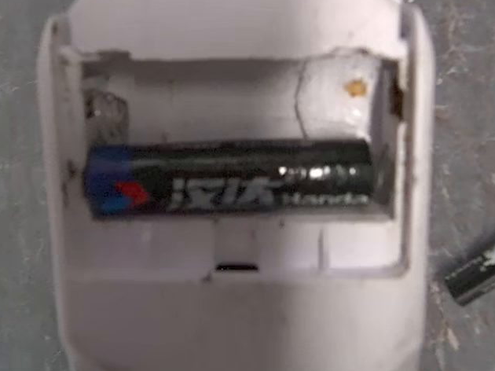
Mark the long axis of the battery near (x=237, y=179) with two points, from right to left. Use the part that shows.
(x=390, y=176) and (x=82, y=181)
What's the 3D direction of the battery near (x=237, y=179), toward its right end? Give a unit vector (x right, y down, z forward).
(1.00, -0.02, -0.02)
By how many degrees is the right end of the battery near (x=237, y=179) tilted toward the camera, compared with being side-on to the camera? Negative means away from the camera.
3
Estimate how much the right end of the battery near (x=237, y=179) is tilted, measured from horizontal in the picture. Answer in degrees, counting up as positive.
1
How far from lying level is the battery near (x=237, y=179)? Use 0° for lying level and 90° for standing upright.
29°
